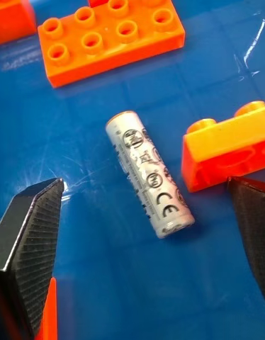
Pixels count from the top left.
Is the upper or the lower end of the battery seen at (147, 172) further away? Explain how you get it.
Ends: upper (117, 115); lower (178, 230)
Axis, lower to upper (right, down, forward): [-0.43, -0.85, 0.31]
Result: Upper.
